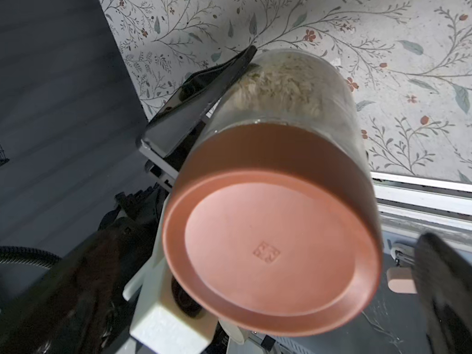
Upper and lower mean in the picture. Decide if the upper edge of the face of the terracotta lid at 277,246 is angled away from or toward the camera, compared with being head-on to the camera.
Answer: toward the camera
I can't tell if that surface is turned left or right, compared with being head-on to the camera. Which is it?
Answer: left
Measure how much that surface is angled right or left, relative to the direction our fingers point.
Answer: 9 deg left
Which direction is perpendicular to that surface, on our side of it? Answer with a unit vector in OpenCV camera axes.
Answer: (-0.25, 0.63, -0.73)
